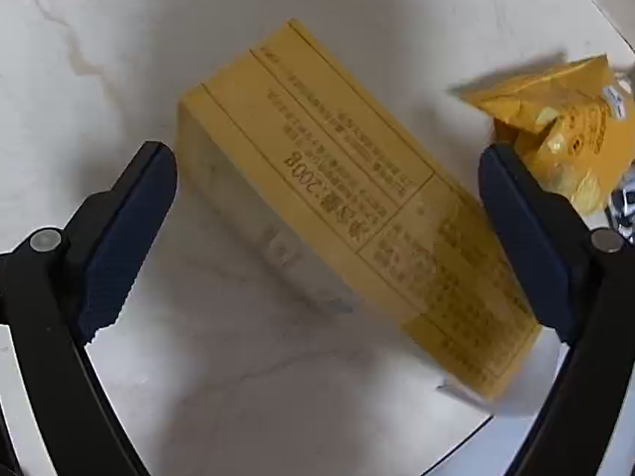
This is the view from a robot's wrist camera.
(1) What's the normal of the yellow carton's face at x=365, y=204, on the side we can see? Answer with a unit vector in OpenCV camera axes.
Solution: [0.13, -0.04, -0.99]
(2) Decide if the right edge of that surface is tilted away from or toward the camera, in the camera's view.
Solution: Away from the camera
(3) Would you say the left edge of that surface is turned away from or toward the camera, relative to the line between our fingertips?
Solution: Toward the camera
